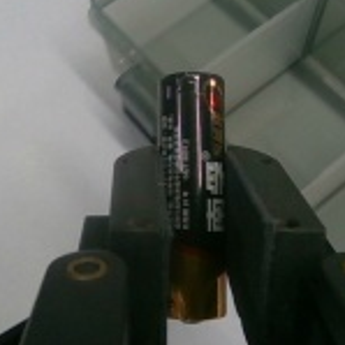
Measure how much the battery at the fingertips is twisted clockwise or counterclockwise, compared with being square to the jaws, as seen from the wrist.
0 degrees.

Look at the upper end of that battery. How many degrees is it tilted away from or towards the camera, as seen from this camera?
10 degrees away.

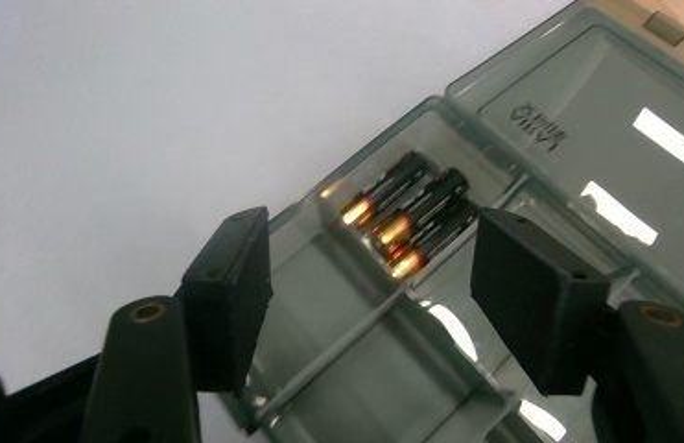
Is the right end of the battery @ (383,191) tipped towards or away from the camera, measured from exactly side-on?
Away.

